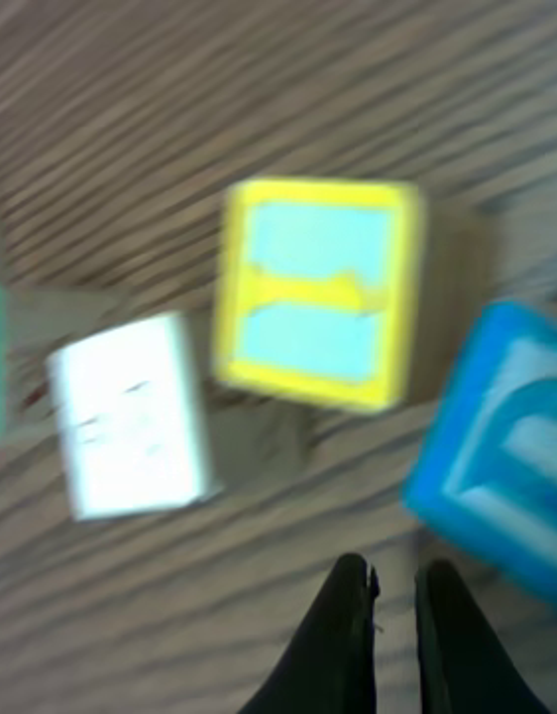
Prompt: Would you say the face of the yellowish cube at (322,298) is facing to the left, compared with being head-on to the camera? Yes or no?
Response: Yes

